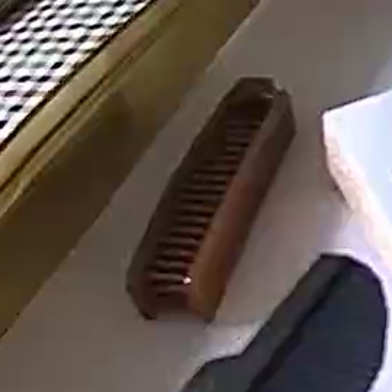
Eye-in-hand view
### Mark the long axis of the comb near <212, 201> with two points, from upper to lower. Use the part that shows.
<272, 80> and <159, 325>

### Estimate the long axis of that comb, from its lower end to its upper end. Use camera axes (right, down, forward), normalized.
(0.35, -0.65, 0.68)

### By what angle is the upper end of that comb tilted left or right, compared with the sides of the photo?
Right by 25°.

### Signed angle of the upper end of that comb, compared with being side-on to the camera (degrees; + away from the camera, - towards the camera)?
44

